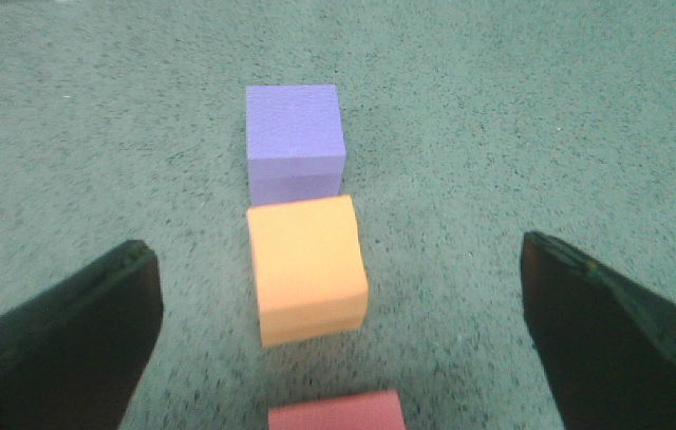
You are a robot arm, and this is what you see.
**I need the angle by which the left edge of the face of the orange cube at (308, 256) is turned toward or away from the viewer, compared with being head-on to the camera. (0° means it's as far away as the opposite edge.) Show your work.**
Normal (right, down, forward): x=0.10, y=-0.47, z=-0.88
Result: 3 deg toward the viewer

